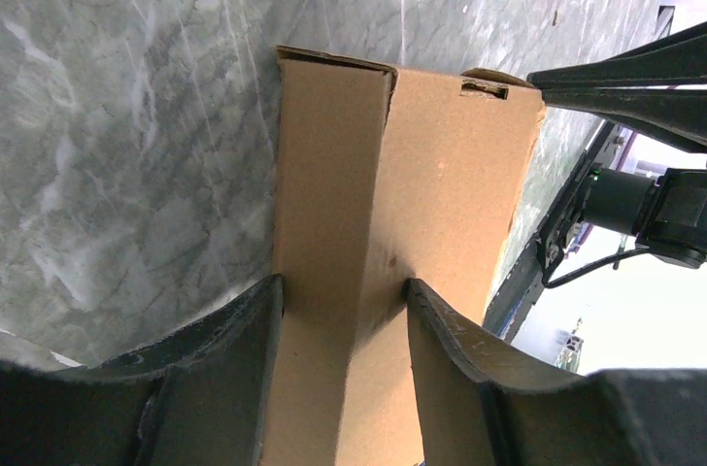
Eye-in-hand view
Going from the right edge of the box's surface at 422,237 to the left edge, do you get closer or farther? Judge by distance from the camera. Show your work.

Normal (right, down, forward): [0.68, 0.33, -0.66]
Result: closer

